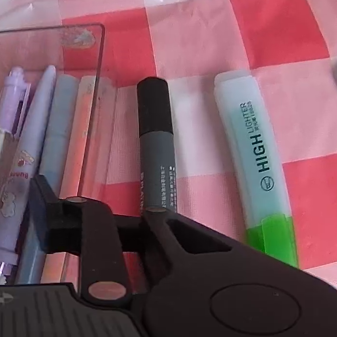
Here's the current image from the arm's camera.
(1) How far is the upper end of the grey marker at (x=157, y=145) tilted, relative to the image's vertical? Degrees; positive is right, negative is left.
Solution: -3
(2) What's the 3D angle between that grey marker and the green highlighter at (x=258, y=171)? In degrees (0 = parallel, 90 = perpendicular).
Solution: 9 degrees.
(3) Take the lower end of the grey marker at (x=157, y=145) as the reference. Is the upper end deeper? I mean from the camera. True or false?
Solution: True.
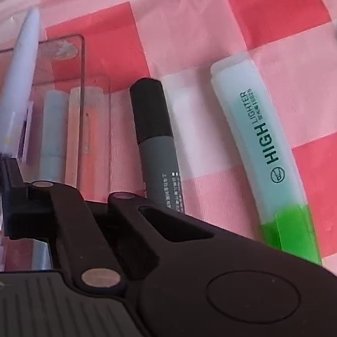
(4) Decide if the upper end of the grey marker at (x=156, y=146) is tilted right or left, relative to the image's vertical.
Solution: Left.
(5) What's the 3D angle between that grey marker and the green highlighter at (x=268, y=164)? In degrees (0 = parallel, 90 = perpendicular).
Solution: 4 degrees.
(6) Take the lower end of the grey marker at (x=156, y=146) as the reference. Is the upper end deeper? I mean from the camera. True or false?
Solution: True.
